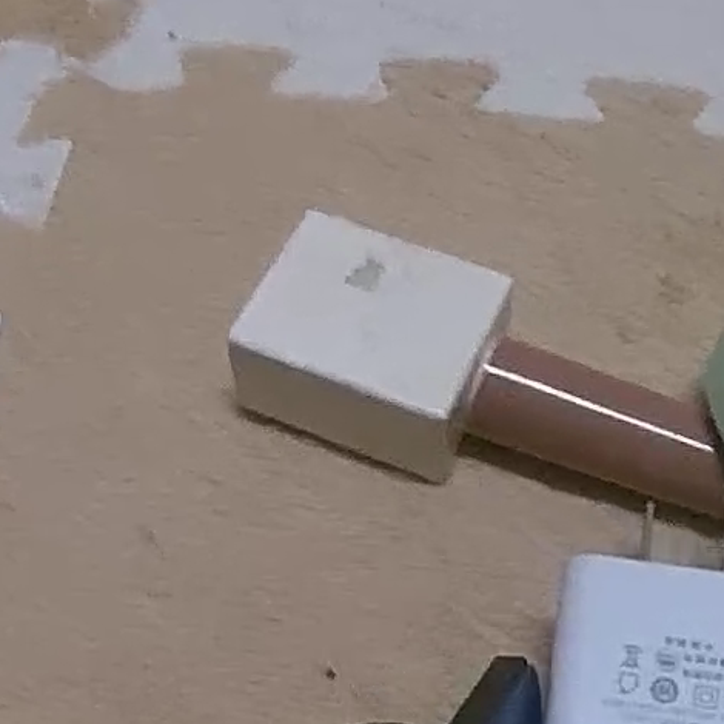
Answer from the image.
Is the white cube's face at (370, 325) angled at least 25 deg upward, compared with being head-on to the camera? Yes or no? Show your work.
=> Normal (right, down, forward): x=-0.03, y=-0.55, z=-0.84
Result: Yes
